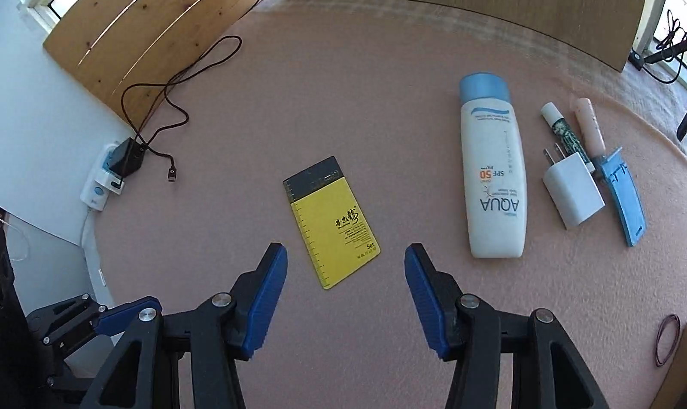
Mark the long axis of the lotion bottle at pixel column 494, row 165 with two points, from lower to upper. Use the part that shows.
column 494, row 259 and column 482, row 71

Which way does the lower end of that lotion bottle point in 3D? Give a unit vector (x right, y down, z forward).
[-0.14, 0.96, -0.22]

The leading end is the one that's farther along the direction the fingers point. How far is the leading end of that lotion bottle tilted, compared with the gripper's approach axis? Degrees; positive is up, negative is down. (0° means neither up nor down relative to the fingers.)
57

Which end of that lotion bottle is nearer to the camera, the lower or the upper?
lower

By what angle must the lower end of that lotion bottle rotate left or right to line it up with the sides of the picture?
turn it 4° left

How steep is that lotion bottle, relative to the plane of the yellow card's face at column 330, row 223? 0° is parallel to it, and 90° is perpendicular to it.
4°

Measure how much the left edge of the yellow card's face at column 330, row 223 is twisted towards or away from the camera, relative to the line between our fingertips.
17° away

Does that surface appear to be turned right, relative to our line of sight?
no

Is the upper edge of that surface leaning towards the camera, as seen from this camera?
no

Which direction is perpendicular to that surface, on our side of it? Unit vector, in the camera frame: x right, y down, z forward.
[-0.29, -0.32, -0.90]

